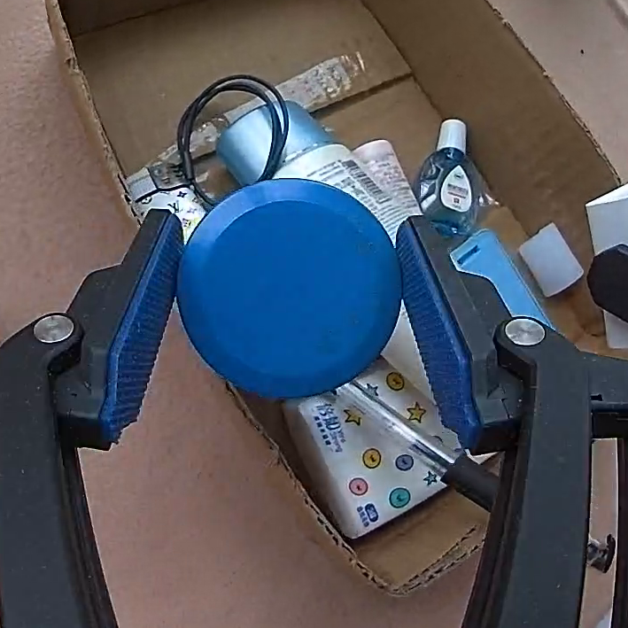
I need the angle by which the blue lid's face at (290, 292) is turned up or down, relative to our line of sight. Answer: 4 degrees down
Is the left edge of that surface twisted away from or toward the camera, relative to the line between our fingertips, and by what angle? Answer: 5 degrees toward
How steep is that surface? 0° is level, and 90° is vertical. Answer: 18 degrees
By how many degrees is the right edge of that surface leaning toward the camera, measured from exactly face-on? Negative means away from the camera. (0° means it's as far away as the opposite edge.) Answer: -5
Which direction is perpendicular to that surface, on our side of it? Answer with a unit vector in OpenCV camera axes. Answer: (0.14, 0.10, -0.99)
